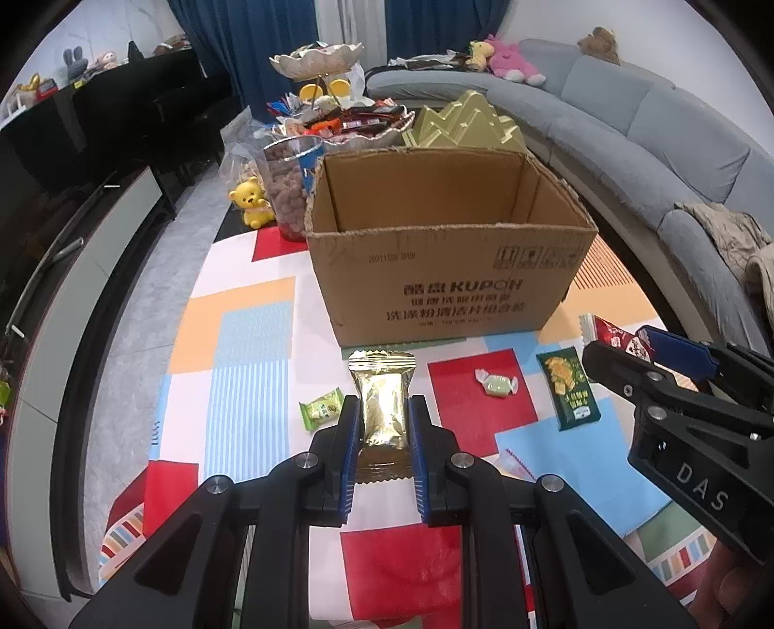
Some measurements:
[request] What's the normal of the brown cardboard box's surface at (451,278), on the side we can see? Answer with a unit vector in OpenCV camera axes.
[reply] (0.06, 0.81, -0.58)
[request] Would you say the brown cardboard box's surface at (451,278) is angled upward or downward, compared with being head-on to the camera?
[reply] Down.
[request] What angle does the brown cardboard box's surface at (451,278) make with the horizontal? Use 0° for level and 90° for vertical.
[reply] 89°.
